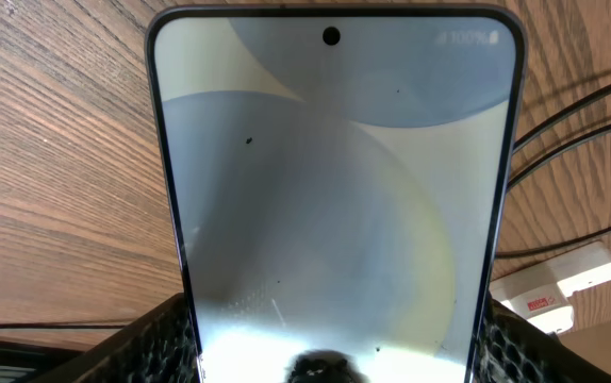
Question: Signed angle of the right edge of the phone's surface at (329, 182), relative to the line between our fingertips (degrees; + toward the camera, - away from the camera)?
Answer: 2

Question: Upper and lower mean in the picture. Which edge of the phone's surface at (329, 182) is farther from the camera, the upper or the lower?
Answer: The lower edge.

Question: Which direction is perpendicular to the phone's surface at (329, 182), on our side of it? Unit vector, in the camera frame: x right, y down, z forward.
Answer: x=-0.14, y=0.36, z=-0.92

